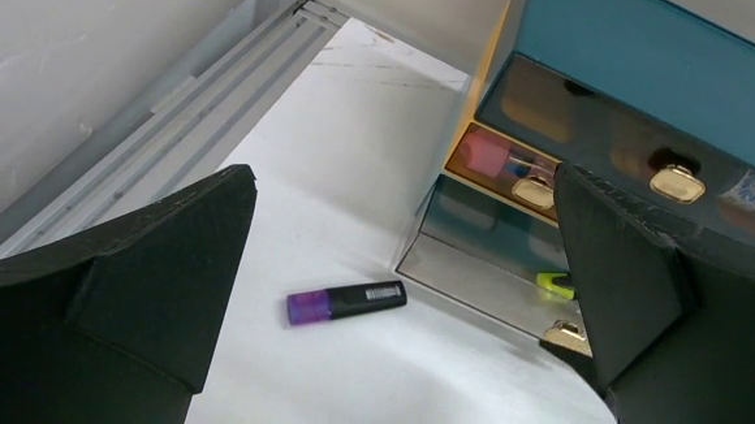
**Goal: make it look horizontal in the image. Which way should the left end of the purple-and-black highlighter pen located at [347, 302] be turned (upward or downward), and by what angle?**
turn it 9° up

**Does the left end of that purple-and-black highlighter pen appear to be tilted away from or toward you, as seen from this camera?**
toward

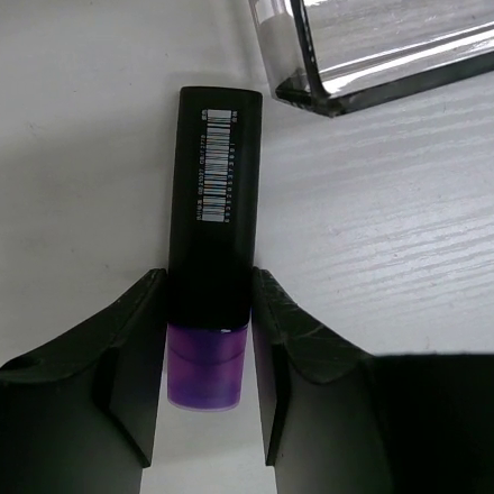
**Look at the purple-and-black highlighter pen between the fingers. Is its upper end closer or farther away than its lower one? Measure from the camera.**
closer

